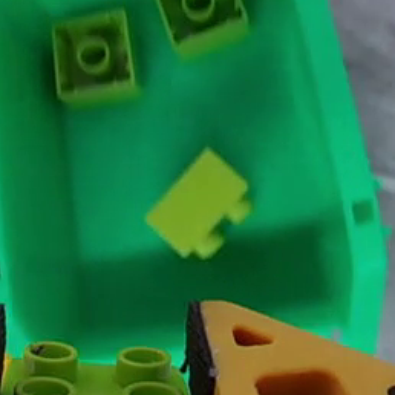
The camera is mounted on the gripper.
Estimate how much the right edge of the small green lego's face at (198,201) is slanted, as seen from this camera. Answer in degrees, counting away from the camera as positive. -4
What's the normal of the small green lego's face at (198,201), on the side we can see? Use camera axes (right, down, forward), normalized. [-0.07, -0.04, -1.00]
